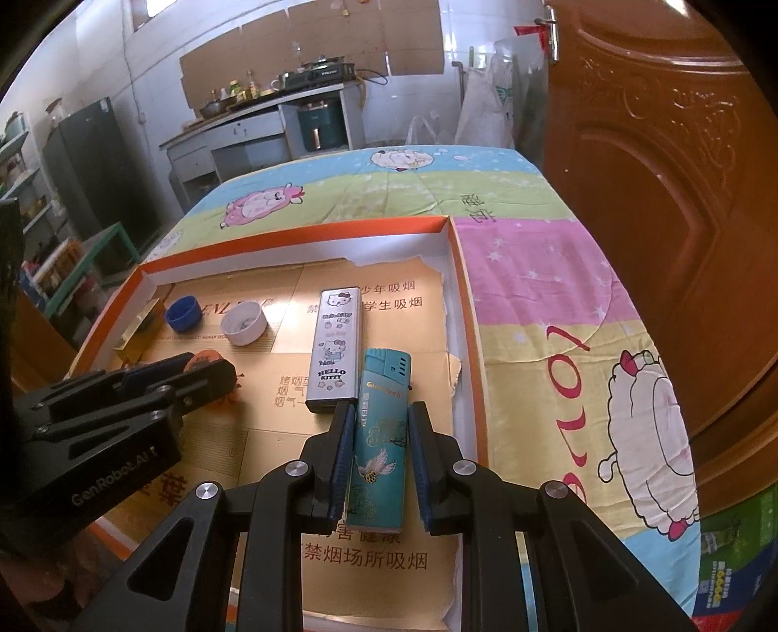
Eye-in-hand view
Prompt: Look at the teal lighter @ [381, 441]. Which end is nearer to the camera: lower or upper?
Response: The lower end.

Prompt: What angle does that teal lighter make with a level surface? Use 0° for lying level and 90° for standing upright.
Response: 5 degrees.

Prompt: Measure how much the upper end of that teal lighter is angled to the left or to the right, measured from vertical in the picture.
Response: 5 degrees to the right.

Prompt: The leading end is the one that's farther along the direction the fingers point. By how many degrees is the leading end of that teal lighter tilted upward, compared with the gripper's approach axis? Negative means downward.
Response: 42

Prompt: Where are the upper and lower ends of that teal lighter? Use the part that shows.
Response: [389, 349] and [373, 531]

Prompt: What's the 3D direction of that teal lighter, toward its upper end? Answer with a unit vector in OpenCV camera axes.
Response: (0.07, -0.80, 0.60)

